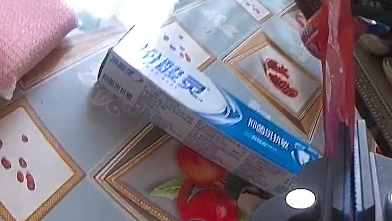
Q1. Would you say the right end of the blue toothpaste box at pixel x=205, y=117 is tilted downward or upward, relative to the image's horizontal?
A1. downward

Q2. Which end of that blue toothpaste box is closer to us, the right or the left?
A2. the left end

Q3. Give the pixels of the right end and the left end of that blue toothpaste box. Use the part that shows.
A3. x=304, y=181 and x=113, y=44

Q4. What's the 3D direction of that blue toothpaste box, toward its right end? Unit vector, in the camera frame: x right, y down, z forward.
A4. (0.81, 0.57, 0.11)

